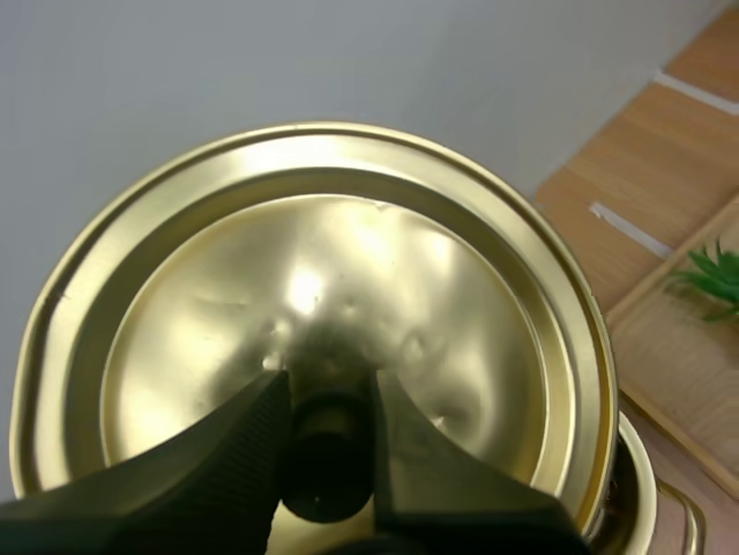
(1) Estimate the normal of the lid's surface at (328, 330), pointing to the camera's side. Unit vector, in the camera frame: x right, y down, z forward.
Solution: x=0.04, y=0.01, z=-1.00
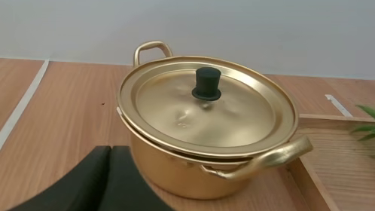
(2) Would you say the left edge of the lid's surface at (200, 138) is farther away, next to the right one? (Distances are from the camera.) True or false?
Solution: false
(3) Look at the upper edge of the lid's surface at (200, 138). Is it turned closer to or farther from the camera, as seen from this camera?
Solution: farther
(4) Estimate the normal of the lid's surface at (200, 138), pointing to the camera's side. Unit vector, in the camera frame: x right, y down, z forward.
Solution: x=0.12, y=-0.82, z=-0.56
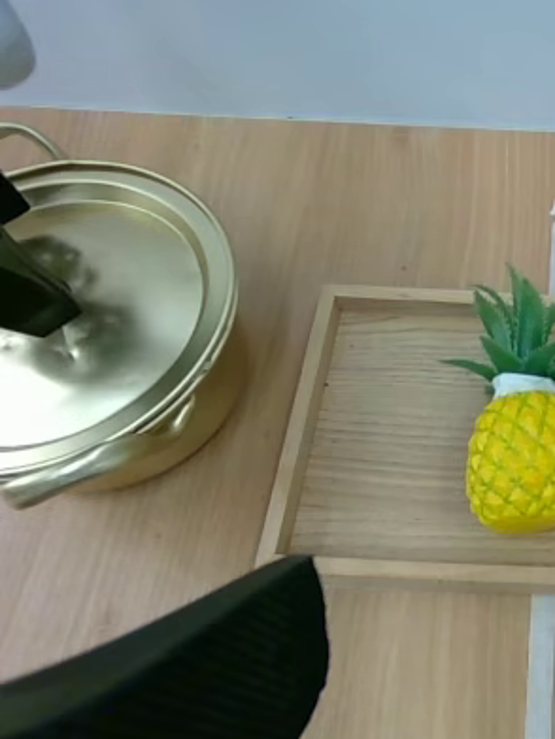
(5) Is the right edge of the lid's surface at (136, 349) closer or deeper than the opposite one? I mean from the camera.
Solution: closer
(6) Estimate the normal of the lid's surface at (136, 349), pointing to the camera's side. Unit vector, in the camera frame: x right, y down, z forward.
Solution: x=-0.30, y=-0.46, z=-0.84
